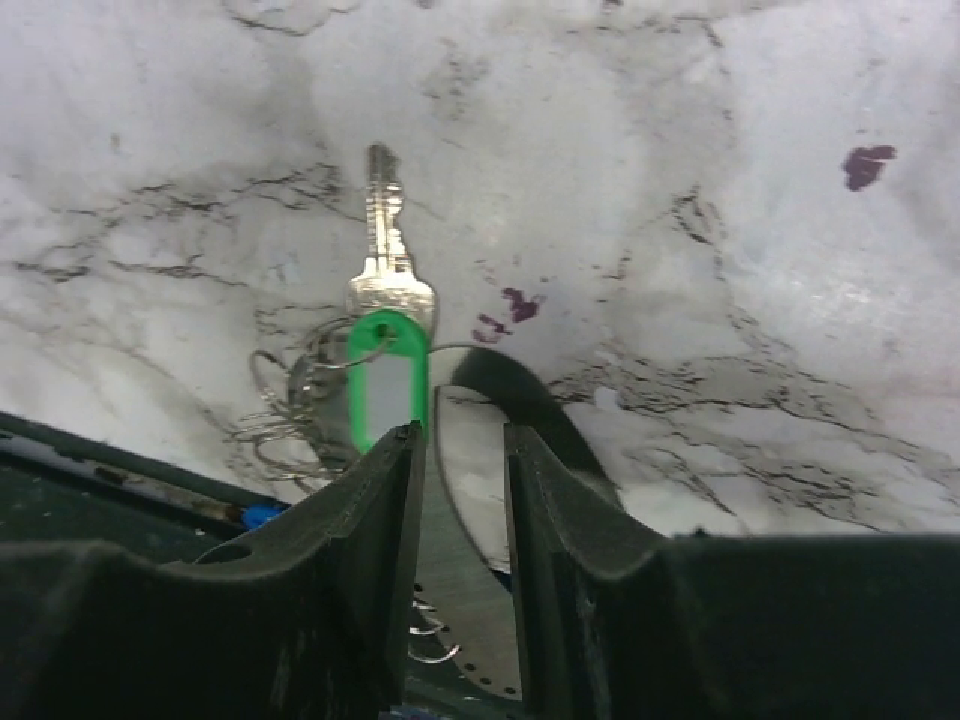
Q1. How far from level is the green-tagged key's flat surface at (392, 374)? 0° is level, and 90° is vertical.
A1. 1 deg

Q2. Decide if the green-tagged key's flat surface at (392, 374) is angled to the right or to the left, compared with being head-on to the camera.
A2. left

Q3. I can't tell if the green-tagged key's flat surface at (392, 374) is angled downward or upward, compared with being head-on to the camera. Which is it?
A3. down

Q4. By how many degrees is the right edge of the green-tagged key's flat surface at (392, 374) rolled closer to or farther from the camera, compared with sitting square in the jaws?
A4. 16 deg closer

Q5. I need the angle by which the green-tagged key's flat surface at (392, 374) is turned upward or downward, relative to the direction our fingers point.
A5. 24 deg up

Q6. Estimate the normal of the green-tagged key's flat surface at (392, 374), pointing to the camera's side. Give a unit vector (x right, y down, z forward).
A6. x=-0.29, y=0.42, z=-0.86

